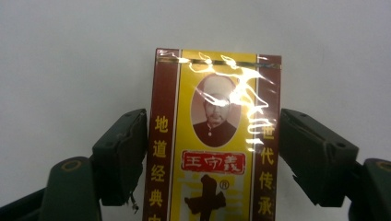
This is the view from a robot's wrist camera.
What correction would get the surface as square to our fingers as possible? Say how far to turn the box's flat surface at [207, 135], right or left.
turn it right by 1°
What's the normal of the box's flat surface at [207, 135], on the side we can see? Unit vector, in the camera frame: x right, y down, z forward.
x=-0.01, y=-0.07, z=-1.00
